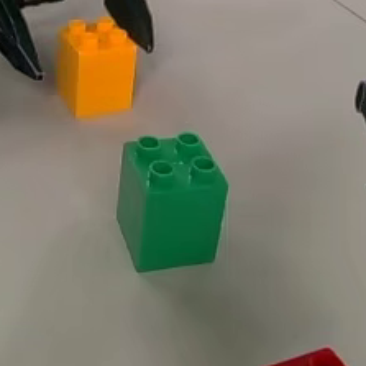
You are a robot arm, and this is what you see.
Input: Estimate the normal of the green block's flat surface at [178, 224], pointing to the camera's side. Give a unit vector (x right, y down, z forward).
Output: x=0.32, y=0.55, z=-0.77
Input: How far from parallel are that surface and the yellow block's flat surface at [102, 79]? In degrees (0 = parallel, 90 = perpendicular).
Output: 10°
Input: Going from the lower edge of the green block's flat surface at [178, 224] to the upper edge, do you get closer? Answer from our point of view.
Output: yes
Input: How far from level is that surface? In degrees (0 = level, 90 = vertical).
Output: 86°
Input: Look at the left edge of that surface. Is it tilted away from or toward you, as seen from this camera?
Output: toward
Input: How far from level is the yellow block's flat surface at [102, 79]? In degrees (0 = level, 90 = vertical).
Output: 90°
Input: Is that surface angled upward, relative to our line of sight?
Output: no
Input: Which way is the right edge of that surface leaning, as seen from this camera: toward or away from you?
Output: away
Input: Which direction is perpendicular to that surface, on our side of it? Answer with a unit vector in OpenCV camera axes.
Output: x=0.45, y=0.59, z=-0.67
